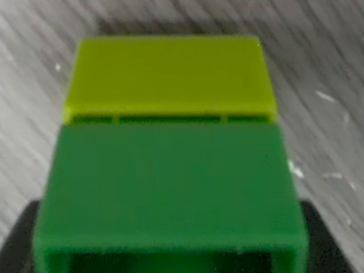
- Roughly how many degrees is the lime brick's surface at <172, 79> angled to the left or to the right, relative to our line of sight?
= To the left by 3°.
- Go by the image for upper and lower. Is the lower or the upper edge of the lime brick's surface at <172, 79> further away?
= The upper edge.
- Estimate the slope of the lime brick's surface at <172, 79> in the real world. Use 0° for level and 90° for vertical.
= 84°.
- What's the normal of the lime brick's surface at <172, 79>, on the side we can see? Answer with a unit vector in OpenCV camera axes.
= (-0.03, -0.70, -0.71)
